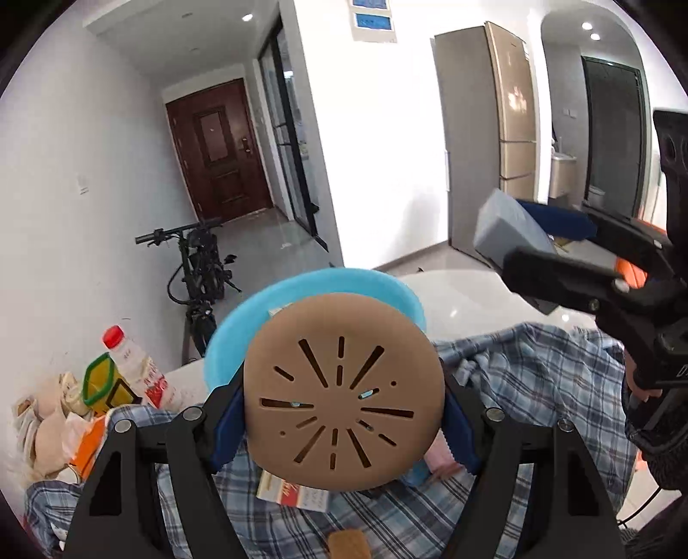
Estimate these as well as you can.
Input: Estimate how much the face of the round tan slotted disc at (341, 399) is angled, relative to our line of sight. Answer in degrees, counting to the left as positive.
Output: 2
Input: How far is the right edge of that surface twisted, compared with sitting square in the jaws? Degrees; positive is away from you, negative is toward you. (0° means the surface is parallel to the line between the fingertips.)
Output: -2
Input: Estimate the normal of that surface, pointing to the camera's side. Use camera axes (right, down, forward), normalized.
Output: [-0.02, -0.18, -0.98]
